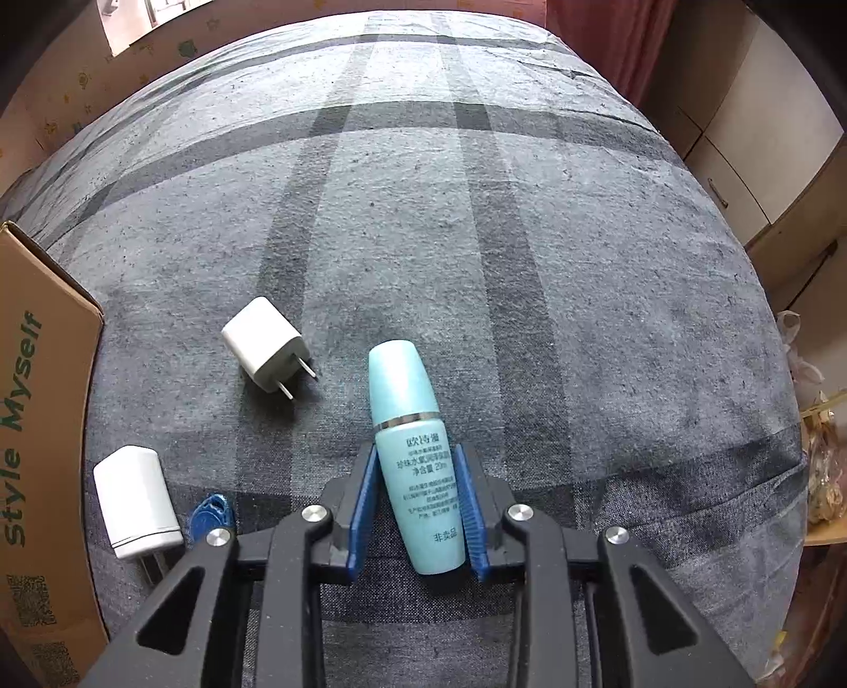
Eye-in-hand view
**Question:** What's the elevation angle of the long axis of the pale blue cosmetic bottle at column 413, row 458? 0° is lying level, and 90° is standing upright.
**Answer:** 1 degree

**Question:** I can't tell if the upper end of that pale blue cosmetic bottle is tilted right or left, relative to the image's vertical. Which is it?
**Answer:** left

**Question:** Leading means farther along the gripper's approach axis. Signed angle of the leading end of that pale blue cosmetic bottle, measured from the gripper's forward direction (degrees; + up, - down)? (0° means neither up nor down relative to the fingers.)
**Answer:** 55

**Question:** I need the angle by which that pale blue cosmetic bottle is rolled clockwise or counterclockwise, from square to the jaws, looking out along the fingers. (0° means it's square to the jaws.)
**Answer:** 16 degrees counterclockwise

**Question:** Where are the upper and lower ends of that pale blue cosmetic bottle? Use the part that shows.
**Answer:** column 387, row 341 and column 440, row 573

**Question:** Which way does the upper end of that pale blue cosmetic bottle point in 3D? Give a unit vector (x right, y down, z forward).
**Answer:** (-0.23, -0.89, 0.40)

